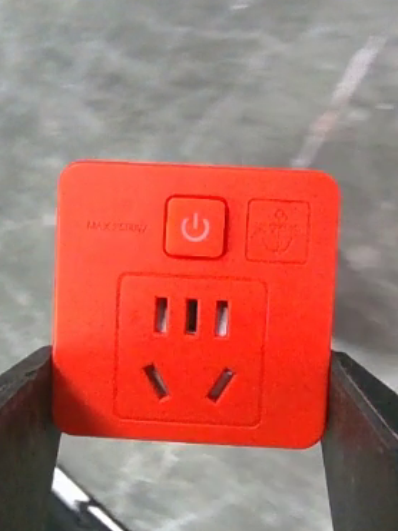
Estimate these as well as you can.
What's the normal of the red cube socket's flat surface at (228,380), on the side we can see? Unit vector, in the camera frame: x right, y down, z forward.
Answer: (-0.09, 0.04, -1.00)
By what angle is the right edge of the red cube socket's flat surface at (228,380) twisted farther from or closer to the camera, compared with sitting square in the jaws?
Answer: 3° closer
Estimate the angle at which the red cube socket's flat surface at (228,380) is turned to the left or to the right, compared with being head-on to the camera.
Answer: 2° left
